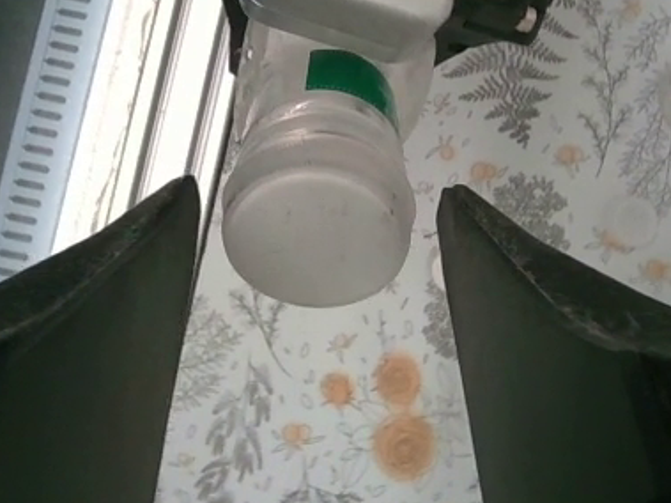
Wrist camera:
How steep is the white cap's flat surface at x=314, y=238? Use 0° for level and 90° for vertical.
30°

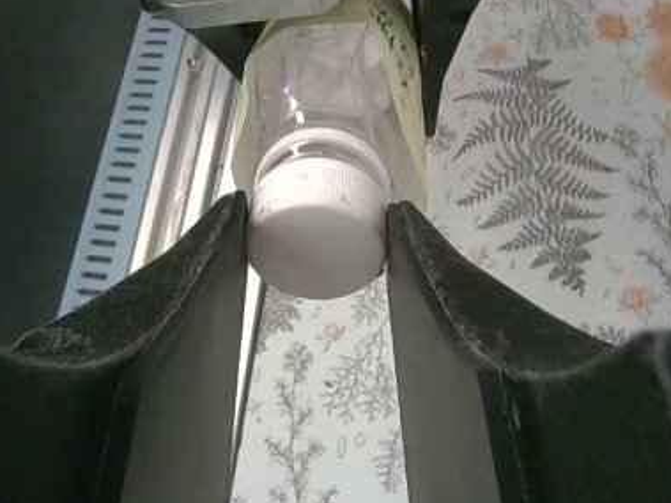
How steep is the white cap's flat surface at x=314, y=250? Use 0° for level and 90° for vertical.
58°

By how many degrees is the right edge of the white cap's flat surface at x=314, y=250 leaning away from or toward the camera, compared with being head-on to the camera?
0°

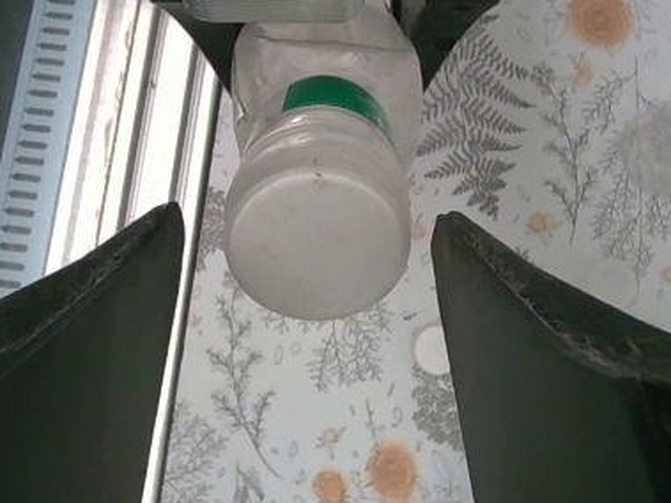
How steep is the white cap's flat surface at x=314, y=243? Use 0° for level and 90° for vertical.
30°

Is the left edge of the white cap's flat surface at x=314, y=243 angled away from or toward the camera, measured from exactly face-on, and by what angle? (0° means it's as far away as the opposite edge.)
1° toward

